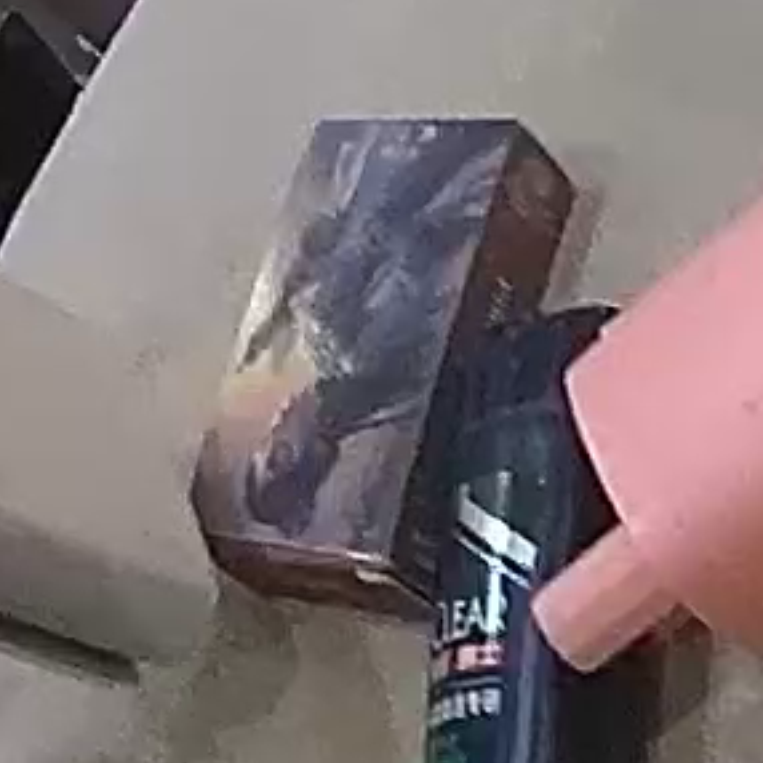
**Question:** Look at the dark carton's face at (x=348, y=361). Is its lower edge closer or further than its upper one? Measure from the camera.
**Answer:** closer

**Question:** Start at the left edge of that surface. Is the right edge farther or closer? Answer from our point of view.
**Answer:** closer

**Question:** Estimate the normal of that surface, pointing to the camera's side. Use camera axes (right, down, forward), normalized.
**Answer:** x=-0.58, y=-0.45, z=-0.68

